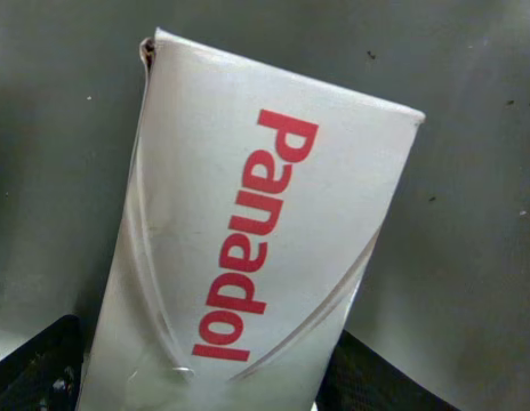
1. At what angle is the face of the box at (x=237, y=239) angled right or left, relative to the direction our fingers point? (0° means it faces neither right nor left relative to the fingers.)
5 degrees right
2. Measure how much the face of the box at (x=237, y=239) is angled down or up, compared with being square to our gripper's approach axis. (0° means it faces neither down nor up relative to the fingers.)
14 degrees up
